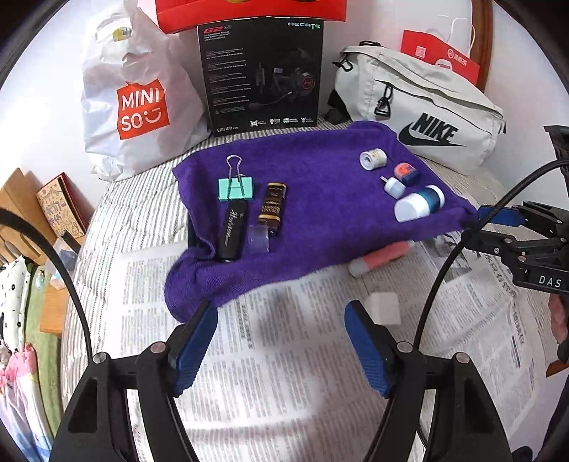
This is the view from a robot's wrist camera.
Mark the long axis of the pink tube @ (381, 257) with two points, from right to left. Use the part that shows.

(413, 242) and (349, 271)

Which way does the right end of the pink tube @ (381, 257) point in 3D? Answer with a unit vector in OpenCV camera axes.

x=0.93, y=-0.28, z=0.23

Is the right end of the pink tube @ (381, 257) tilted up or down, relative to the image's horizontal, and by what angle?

24 deg up

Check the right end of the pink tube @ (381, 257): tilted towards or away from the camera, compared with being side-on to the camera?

Away

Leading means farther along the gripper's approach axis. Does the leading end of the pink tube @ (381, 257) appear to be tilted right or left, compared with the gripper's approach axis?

Right

